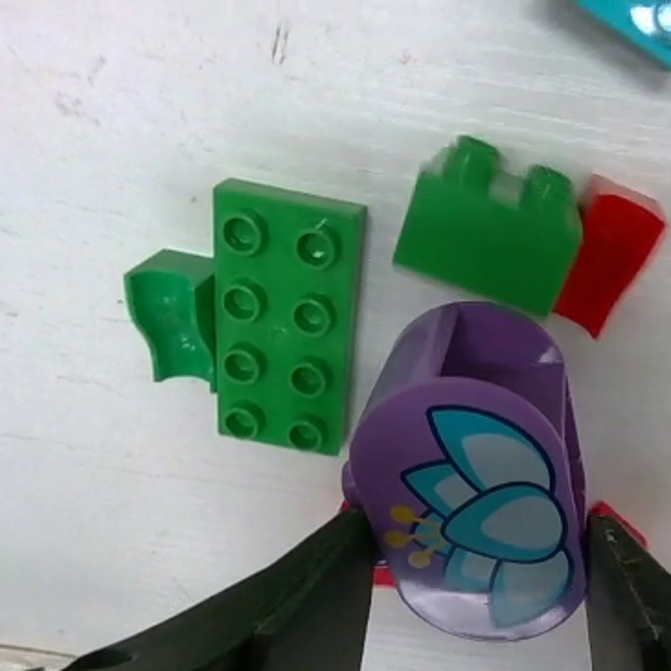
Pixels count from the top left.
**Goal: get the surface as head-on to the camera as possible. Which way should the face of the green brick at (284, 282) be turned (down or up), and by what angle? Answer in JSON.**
{"turn": "up", "degrees": 21}

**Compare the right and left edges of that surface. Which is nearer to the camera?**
Right.

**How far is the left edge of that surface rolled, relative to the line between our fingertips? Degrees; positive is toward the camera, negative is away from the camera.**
-2

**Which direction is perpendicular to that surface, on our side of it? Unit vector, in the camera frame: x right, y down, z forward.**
(-0.23, 0.41, -0.88)

